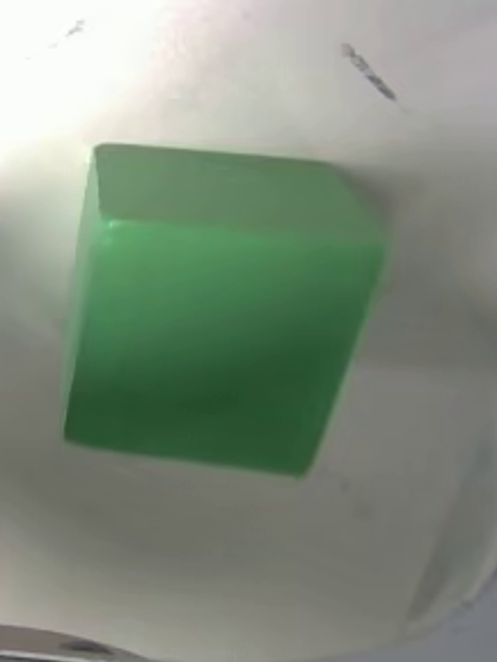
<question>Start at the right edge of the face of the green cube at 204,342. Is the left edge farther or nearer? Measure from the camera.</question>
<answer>Nearer</answer>
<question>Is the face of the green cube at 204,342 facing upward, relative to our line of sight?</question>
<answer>No</answer>
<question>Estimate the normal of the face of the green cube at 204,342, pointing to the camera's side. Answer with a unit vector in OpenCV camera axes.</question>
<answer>(0.18, 0.37, -0.91)</answer>
